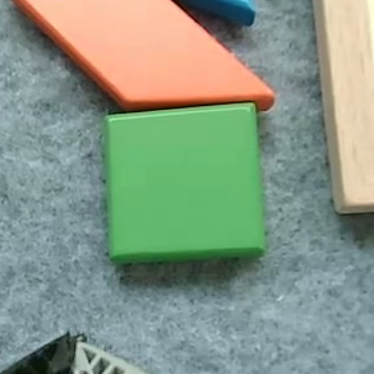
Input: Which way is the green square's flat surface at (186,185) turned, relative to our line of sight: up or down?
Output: up
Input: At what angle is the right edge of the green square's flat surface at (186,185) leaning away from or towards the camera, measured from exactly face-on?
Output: towards by 2 degrees
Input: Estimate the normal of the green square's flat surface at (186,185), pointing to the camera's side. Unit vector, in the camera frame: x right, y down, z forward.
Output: x=-0.03, y=-0.25, z=-0.97
